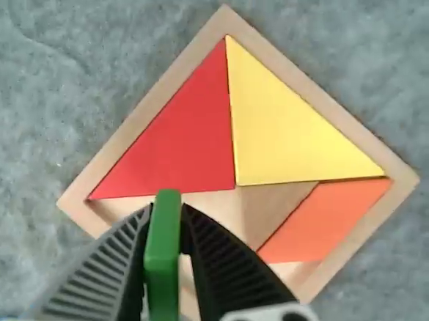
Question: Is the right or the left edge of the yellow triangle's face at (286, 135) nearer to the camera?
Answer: the left edge

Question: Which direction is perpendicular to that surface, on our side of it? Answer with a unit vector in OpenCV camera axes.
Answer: (0.07, 0.05, -1.00)

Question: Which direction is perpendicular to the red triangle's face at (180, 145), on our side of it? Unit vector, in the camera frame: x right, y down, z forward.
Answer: (0.07, 0.04, -1.00)

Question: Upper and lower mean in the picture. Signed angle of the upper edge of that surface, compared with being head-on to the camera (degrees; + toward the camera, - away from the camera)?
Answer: 0

